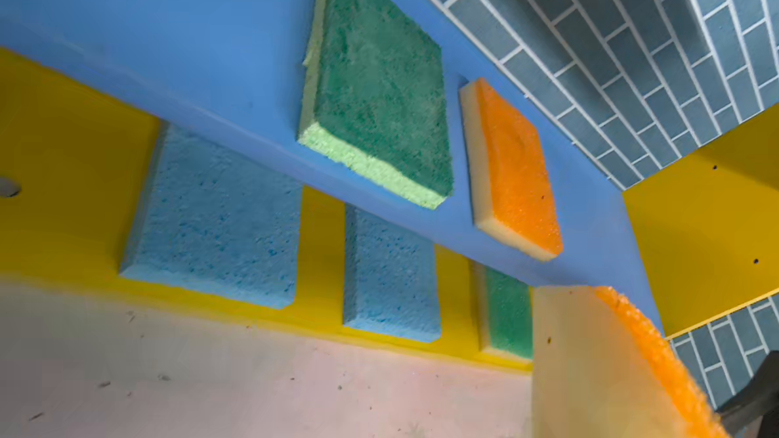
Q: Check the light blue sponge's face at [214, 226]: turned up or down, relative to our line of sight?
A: Up
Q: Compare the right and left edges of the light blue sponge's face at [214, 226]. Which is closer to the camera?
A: Left
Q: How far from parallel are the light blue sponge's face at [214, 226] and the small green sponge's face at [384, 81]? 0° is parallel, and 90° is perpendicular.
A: 1 degree
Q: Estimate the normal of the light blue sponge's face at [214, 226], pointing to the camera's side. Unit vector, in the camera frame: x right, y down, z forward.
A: x=0.62, y=-0.45, z=-0.65
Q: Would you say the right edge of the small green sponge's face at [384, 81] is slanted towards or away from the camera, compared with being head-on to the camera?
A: Away
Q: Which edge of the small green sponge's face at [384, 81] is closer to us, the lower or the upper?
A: Lower
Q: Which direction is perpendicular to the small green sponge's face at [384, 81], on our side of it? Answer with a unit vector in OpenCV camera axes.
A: x=0.63, y=-0.44, z=-0.64
